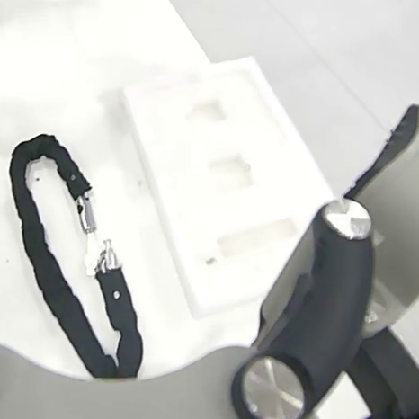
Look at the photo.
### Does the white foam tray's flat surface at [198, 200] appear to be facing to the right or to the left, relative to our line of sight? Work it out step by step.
Normal (right, down, forward): [0.18, -0.36, -0.92]
Result: Right

